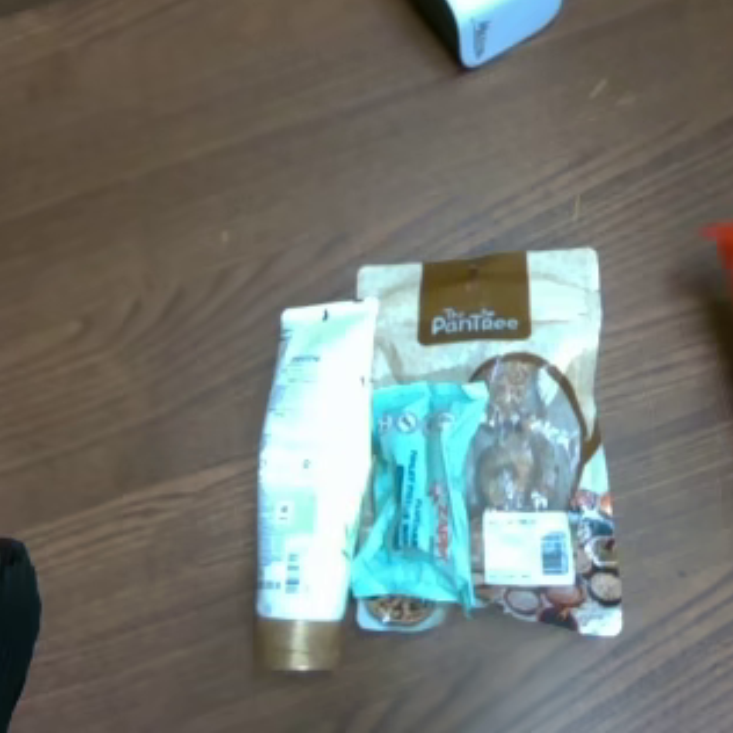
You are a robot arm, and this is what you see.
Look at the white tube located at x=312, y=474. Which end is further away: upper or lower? Upper
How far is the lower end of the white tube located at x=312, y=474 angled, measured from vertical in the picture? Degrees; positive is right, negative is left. -6
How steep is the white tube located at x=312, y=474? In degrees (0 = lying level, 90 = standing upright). 5°
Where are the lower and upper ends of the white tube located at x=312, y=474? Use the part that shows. x=293, y=669 and x=329, y=296
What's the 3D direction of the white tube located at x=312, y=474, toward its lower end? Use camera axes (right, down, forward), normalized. x=-0.07, y=0.95, z=-0.29
